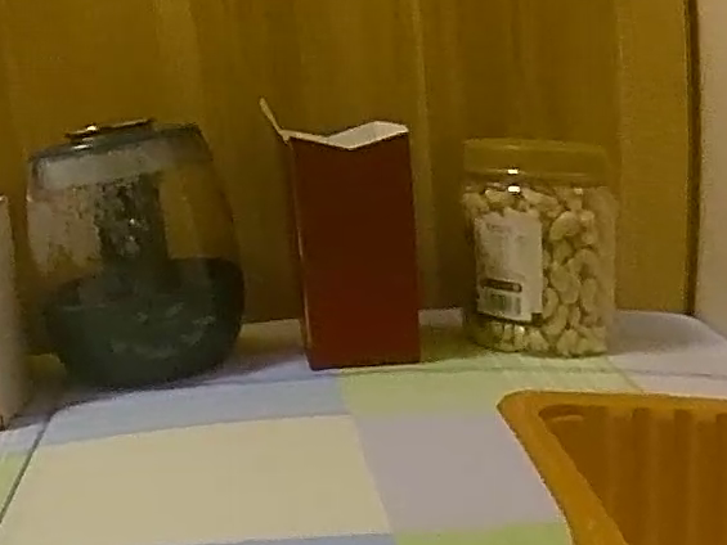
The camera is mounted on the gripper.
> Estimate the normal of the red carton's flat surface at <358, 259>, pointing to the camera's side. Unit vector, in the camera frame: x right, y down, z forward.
x=0.12, y=0.19, z=-0.97
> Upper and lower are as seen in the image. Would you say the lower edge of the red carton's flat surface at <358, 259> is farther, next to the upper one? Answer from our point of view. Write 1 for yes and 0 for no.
1
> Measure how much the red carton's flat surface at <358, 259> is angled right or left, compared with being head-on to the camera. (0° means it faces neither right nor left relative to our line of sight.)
right by 6 deg
